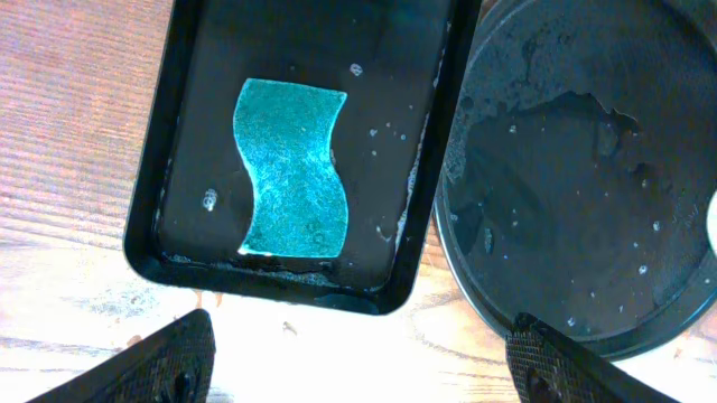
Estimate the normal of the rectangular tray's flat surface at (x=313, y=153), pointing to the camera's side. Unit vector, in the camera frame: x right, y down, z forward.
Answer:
x=0.26, y=0.09, z=-0.96
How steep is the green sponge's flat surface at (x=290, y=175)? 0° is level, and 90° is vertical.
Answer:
1°
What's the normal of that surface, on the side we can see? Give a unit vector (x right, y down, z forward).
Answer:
x=0.24, y=0.10, z=-0.96
